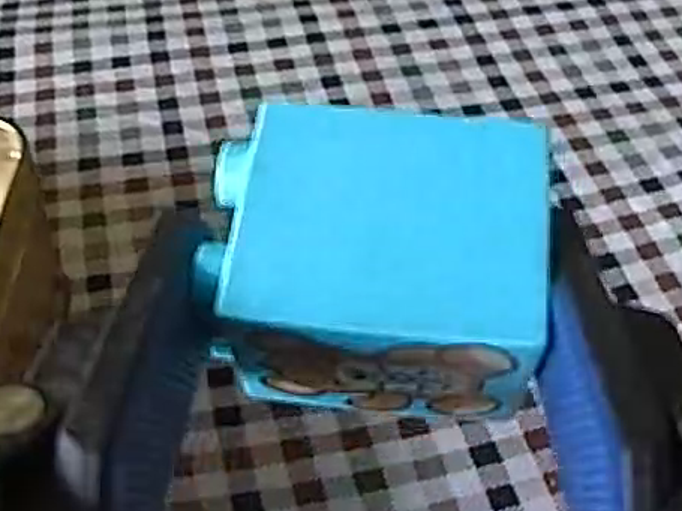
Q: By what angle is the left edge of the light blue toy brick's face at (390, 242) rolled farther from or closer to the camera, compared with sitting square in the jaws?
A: 1° farther from the camera.
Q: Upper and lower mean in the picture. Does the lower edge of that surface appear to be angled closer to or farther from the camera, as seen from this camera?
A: Closer to the camera.
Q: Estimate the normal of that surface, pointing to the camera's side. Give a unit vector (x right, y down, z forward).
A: x=-0.02, y=-0.40, z=-0.91
